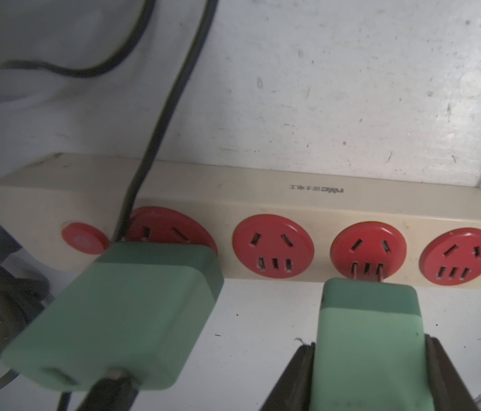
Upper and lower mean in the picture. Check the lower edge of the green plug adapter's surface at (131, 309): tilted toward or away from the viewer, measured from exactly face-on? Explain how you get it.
Normal (right, down, forward): (-0.15, -0.78, -0.61)
Result: Toward
